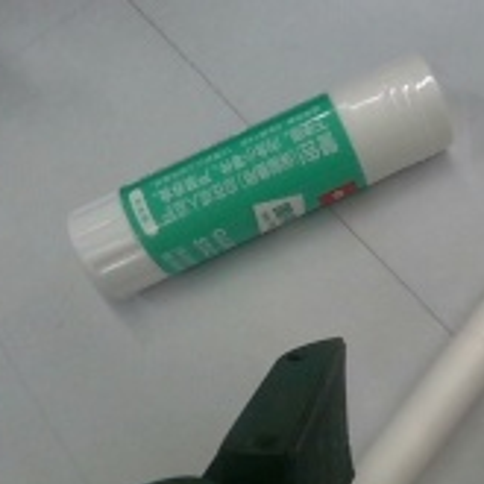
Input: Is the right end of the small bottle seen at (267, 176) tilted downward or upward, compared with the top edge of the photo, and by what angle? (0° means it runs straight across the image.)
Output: 26 degrees up.
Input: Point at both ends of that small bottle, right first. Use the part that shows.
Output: (440, 94) and (84, 264)
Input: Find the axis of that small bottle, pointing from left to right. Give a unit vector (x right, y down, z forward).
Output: (0.88, -0.45, -0.14)
